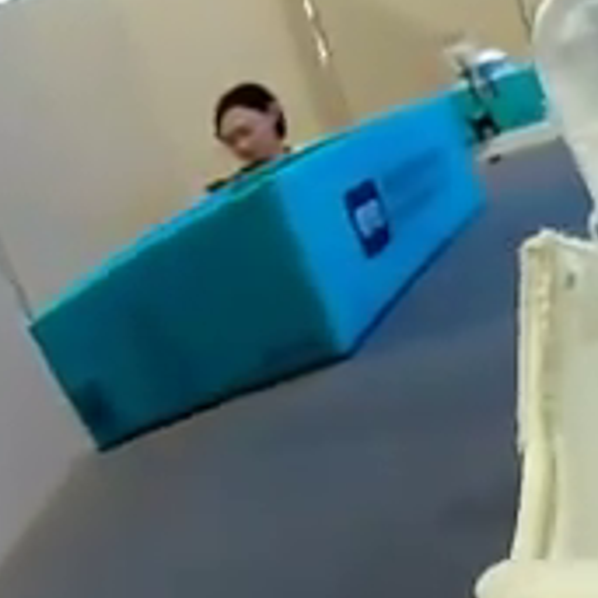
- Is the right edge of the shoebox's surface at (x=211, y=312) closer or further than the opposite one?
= closer
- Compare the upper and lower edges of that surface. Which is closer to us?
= upper
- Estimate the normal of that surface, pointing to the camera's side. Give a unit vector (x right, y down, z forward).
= (-0.41, 0.44, -0.80)
